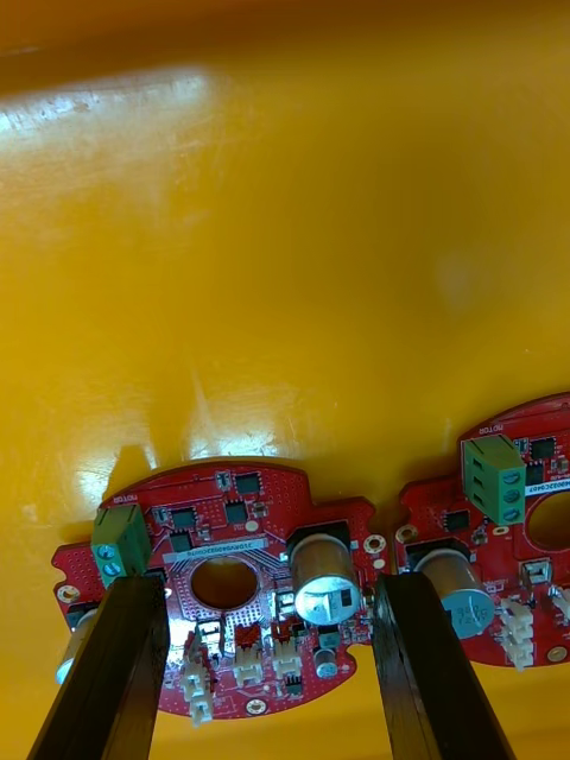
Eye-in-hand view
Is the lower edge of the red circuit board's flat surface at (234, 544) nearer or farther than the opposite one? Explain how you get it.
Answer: Normal (right, down, forward): x=0.06, y=0.34, z=-0.94
Result: farther
